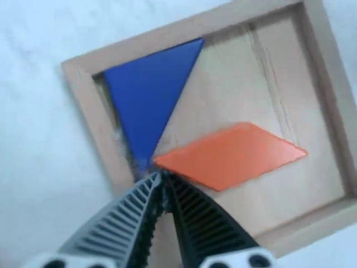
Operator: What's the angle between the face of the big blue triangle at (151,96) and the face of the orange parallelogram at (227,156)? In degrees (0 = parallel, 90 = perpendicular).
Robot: 2°.
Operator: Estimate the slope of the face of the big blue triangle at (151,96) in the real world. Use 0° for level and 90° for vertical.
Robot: 0°.
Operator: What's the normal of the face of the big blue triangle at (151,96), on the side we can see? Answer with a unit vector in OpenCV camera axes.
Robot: [0.09, 0.05, -0.99]
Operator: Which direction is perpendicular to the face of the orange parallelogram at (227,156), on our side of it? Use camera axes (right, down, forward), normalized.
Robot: [0.08, 0.02, -1.00]
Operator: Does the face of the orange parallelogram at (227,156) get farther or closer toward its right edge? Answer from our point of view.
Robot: Farther.
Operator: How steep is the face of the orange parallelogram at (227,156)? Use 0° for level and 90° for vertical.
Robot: 2°.
